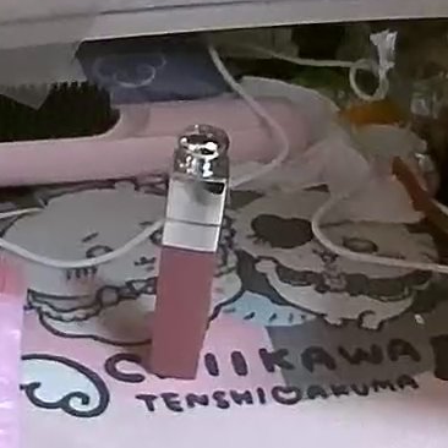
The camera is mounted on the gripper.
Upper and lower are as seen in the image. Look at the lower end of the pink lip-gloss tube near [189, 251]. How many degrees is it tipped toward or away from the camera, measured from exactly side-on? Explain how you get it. Ends: lower [171, 377]; upper [206, 125]
Axis, upper to lower (right, down, forward): [-0.13, 0.83, 0.54]
Result: away by 36 deg
